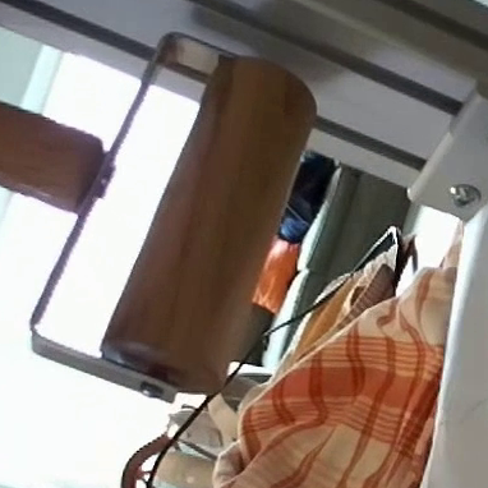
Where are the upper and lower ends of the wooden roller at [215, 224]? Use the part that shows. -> [273, 64] and [157, 382]
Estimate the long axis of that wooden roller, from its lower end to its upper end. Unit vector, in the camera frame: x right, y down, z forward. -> x=0.30, y=-0.85, z=0.43
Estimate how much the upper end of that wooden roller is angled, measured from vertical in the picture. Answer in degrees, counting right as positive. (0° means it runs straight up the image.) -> 20
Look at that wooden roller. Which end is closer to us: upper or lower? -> Lower
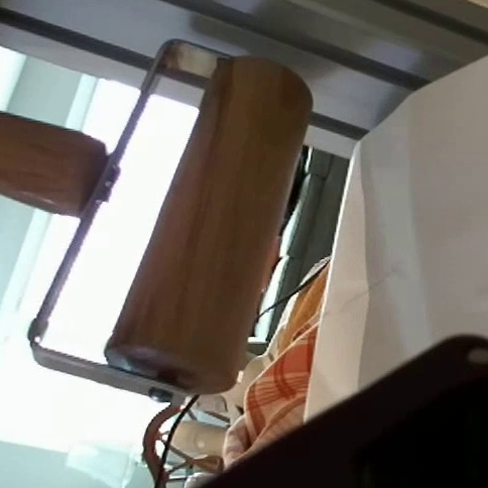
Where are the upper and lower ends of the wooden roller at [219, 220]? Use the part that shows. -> [270, 61] and [166, 385]
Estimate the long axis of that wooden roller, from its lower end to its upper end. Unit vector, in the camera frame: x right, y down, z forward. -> x=0.25, y=-0.87, z=0.43
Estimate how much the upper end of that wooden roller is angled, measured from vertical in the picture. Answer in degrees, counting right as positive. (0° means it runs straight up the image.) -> 18
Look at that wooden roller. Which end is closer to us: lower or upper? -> Lower
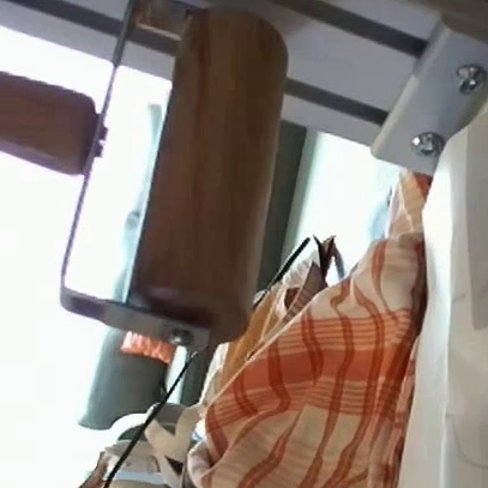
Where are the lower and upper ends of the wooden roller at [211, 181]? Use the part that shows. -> [189, 339] and [235, 9]
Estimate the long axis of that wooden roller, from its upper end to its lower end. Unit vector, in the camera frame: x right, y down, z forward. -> x=-0.12, y=0.86, z=-0.50
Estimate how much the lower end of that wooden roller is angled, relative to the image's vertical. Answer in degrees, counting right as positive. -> -8
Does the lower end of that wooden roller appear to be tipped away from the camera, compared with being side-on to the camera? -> Nope
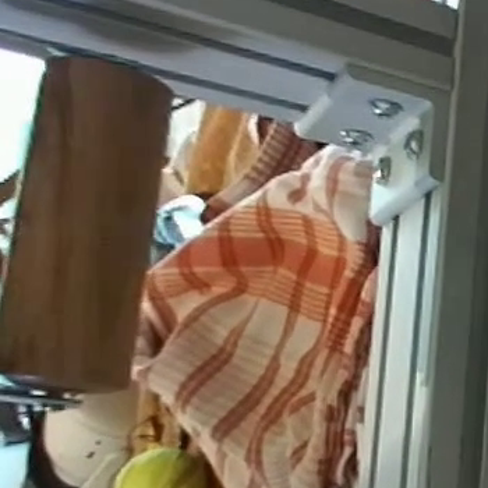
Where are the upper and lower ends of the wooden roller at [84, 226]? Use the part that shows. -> [114, 62] and [55, 391]
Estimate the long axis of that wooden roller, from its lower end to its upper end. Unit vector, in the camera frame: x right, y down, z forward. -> x=0.15, y=-0.97, z=0.19
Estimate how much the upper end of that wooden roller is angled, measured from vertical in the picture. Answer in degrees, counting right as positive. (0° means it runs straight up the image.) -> 10
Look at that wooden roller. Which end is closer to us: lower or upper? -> Lower
